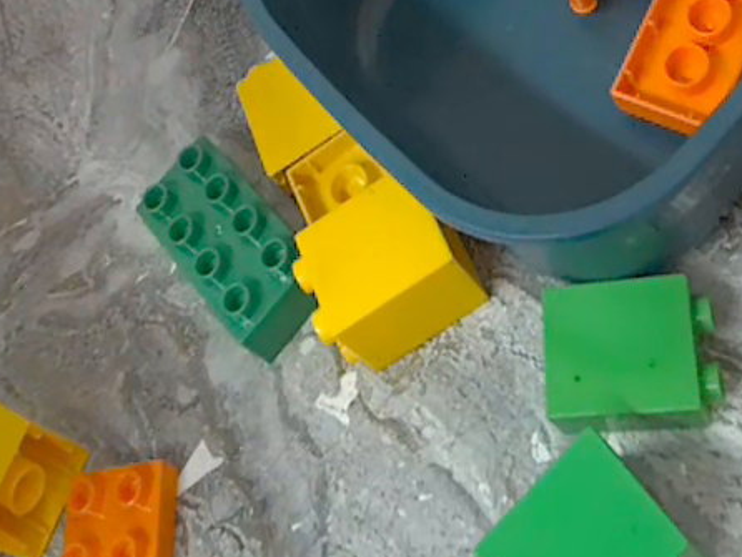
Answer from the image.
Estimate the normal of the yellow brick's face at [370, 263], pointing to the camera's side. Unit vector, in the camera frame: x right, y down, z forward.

(-0.42, -0.30, -0.86)

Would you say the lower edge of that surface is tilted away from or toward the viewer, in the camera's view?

Toward

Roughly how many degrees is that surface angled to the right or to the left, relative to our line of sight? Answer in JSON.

{"direction": "left", "degrees": 26}

